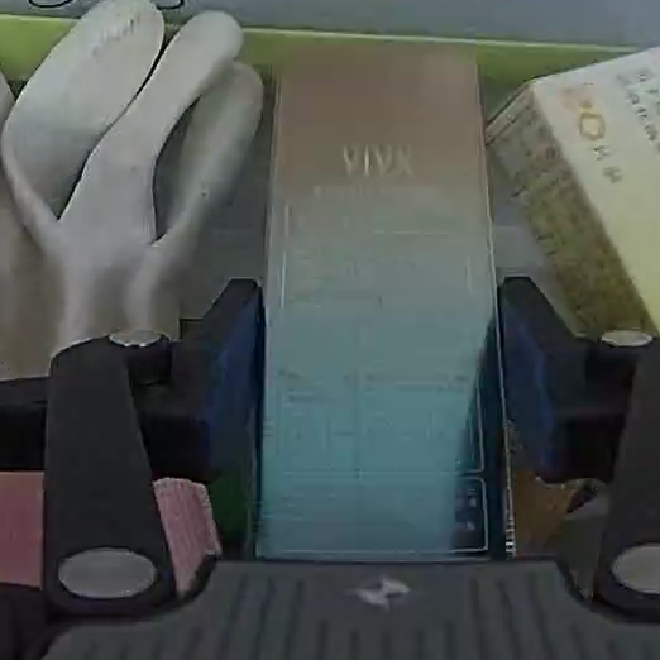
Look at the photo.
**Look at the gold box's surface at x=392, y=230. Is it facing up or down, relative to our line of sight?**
Up

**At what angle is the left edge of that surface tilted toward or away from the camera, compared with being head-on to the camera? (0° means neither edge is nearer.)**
5 deg toward

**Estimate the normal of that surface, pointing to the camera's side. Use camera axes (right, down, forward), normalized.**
x=0.02, y=-0.37, z=-0.93

